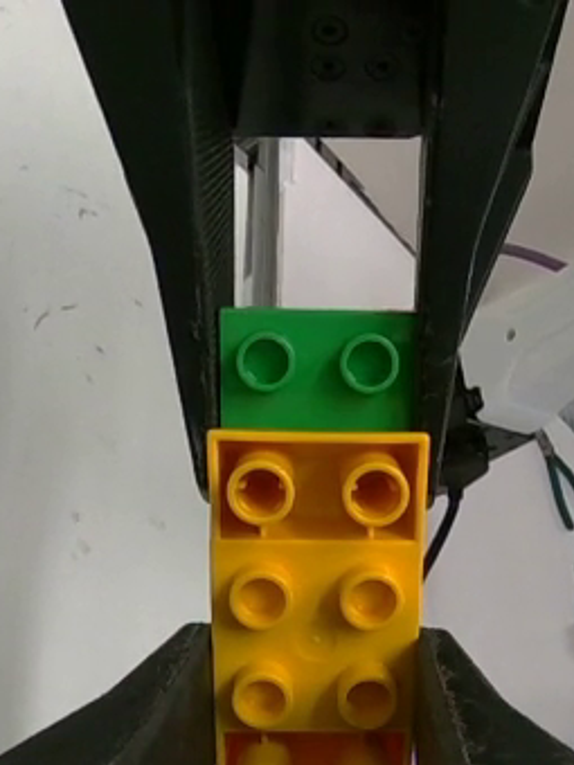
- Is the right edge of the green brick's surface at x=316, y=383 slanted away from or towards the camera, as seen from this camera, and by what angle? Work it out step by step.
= Normal (right, down, forward): [0.00, -0.08, -1.00]
Result: 2° away from the camera
